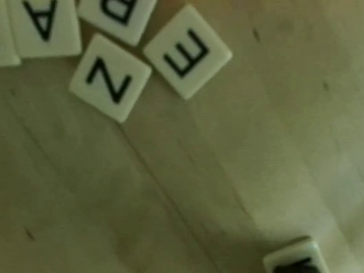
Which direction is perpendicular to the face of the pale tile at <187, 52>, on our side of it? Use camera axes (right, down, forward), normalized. [-0.06, 0.17, -0.98]
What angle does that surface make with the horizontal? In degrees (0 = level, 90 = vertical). 2°
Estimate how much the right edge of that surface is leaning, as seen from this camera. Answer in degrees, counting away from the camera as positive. -3
